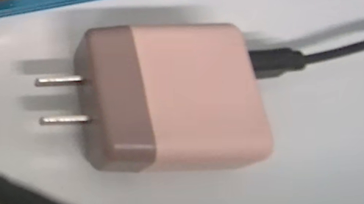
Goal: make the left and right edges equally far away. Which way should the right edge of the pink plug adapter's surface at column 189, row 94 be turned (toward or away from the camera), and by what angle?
turn it 22° toward the camera
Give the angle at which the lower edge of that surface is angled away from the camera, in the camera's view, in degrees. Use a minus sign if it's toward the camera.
-18
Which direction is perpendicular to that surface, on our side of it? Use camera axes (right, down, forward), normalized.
[0.35, -0.27, -0.89]
